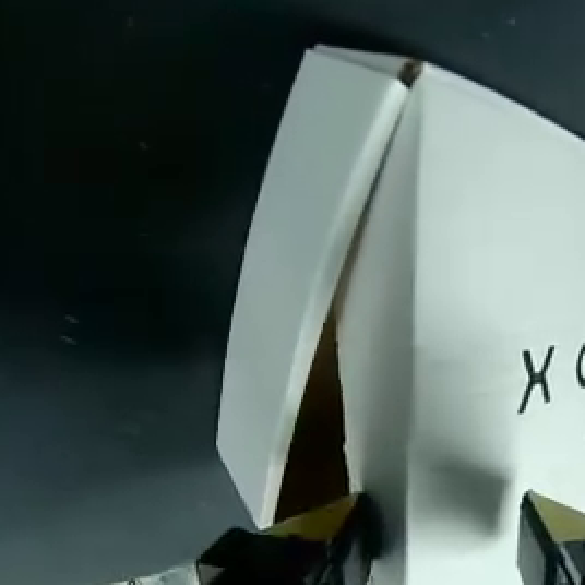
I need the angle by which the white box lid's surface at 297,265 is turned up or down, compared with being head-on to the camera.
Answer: 3° down
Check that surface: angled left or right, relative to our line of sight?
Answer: left
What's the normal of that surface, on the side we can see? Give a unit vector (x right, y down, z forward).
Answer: x=-0.85, y=0.06, z=-0.53
